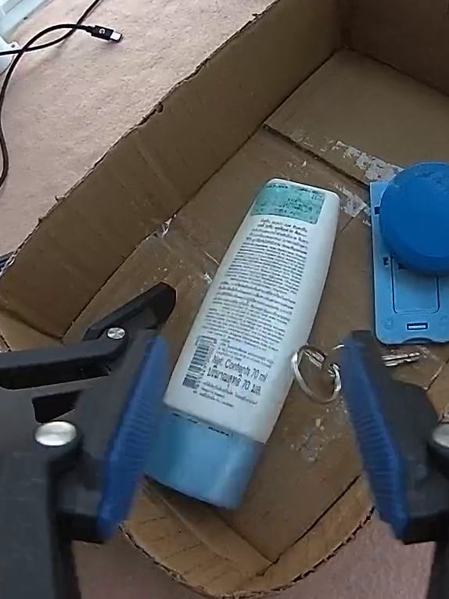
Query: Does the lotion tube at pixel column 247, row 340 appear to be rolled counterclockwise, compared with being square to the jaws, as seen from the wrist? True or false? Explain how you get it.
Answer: Ends: upper column 303, row 181; lower column 188, row 497
Axis, lower to upper (right, down, forward): [0.35, -0.89, 0.28]
Fingers: [0.05, -0.41, 0.91]
Result: False.
